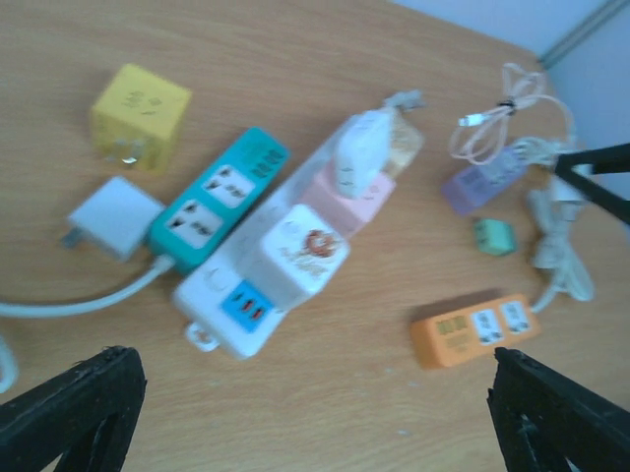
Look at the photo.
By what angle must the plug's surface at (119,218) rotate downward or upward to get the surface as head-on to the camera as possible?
Turn it 25° down
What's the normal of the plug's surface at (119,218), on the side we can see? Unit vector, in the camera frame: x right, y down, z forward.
x=0.41, y=-0.38, z=-0.83
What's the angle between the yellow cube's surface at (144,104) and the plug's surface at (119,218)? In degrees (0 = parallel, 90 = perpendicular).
1°
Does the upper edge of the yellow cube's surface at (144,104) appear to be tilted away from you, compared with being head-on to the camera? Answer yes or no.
Yes
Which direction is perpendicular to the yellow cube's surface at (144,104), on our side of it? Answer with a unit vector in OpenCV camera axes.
x=0.43, y=-0.38, z=-0.82
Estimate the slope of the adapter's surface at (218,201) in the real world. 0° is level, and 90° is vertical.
0°
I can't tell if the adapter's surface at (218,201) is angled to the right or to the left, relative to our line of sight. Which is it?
Right
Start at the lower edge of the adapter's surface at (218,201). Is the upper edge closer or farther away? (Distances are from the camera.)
Farther away
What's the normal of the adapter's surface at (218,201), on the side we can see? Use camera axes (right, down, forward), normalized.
x=0.42, y=-0.39, z=-0.82
